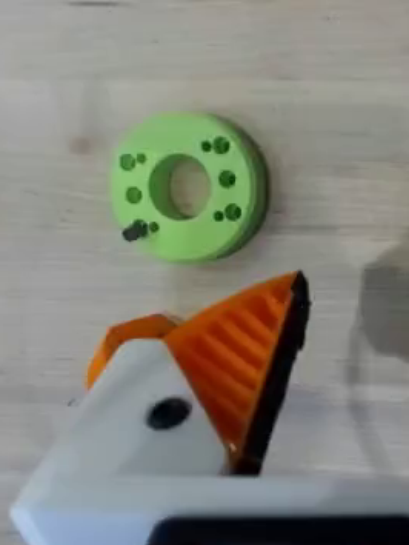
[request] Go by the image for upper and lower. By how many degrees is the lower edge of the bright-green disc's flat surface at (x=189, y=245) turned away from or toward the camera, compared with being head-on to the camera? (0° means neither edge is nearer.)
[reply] 3° away
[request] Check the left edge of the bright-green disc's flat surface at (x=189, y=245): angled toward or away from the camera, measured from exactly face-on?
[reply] away
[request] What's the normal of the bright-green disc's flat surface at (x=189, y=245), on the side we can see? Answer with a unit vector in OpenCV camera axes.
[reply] (-0.45, 0.09, -0.89)
